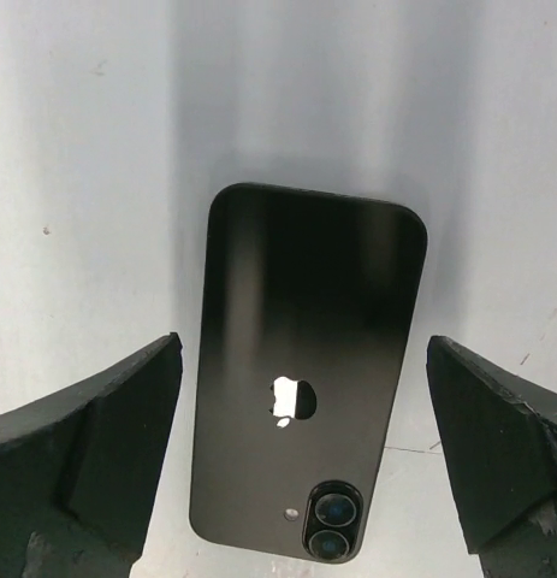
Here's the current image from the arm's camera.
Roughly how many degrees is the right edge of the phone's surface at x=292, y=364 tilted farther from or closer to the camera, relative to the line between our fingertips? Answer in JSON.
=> {"direction": "closer", "degrees": 4}
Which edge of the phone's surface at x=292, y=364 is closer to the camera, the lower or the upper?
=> upper
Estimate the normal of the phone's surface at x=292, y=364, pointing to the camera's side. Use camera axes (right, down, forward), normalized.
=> (-0.14, 0.31, -0.94)
